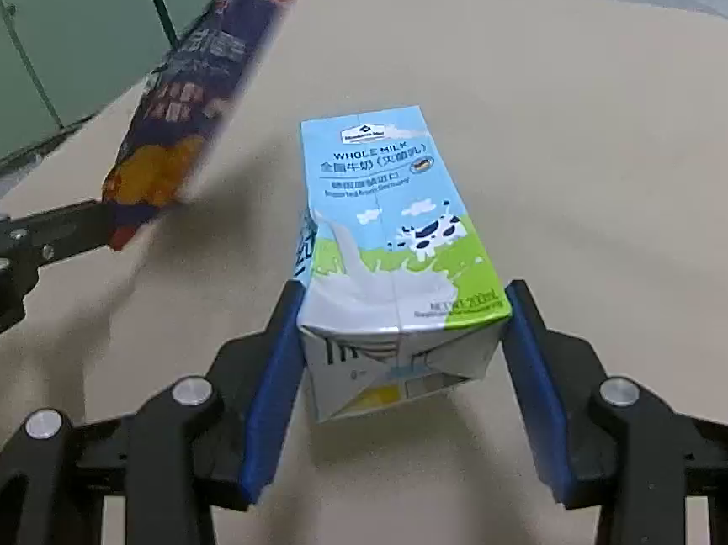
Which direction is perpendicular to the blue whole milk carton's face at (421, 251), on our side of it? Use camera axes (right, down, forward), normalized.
(-0.08, -0.73, -0.68)
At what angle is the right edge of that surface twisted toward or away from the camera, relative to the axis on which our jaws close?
toward by 2°
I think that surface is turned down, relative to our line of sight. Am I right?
no
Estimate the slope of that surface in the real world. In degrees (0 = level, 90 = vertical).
11°
